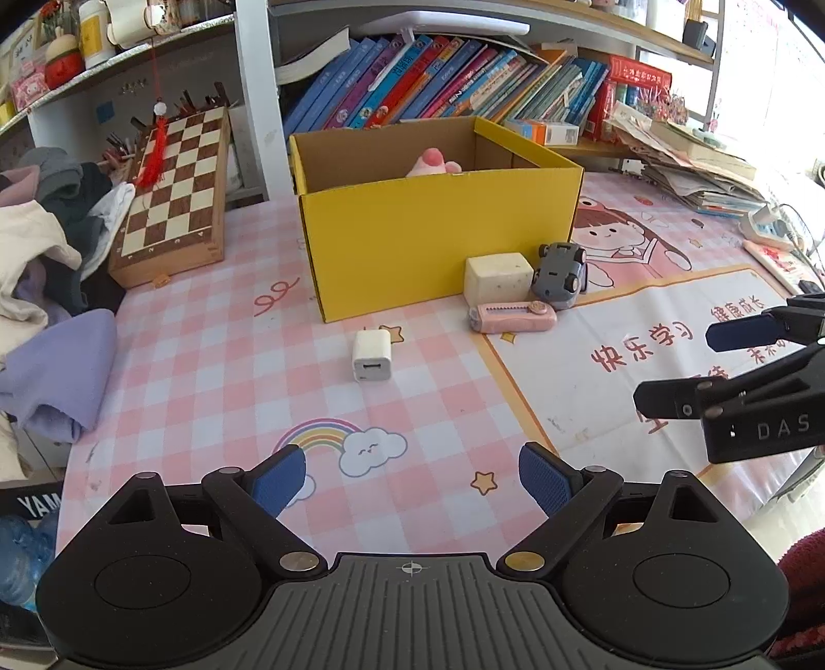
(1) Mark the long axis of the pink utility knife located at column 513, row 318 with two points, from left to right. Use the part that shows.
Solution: column 469, row 320 and column 557, row 317
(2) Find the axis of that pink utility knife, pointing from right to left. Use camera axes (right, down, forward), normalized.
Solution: x=-1.00, y=0.05, z=0.01
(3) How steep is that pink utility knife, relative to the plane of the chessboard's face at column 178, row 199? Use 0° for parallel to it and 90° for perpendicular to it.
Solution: 7°
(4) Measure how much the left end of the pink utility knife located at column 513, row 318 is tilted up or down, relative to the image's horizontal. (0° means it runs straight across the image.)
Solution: 2° down
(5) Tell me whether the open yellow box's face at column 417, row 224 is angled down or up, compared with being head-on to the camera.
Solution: down
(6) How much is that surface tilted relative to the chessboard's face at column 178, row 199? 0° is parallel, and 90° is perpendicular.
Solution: 65°
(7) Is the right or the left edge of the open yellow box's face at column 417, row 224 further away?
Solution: right
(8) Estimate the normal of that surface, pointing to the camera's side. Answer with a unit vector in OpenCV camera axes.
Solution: x=0.30, y=0.67, z=-0.68
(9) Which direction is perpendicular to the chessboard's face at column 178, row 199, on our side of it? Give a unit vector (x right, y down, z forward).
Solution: x=0.10, y=-0.37, z=-0.93
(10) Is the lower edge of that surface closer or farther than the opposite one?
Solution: closer
